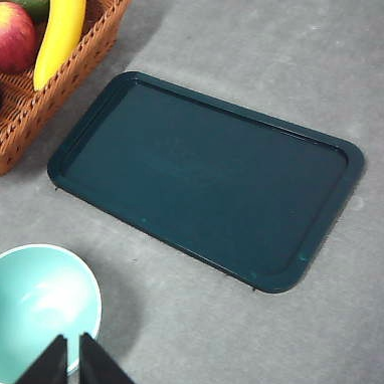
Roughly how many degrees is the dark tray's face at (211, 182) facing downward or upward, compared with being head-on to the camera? 33° up.
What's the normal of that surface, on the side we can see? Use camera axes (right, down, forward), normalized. (-0.02, -0.53, -0.85)
